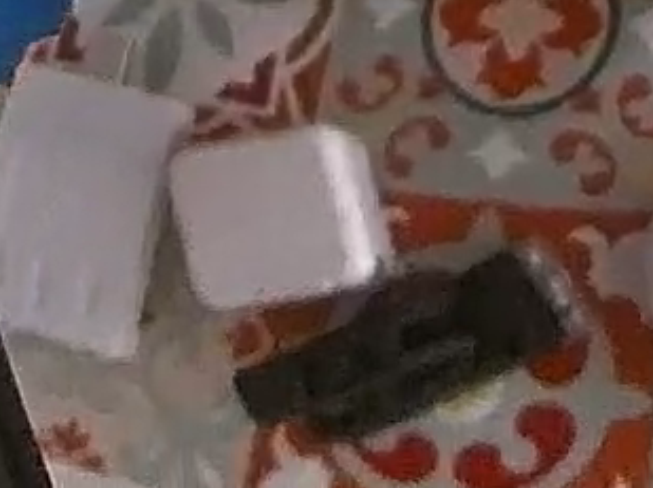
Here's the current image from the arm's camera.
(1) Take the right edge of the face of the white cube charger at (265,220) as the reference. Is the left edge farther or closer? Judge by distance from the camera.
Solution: farther
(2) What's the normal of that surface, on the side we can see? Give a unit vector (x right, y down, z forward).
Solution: (-0.32, -0.05, -0.95)
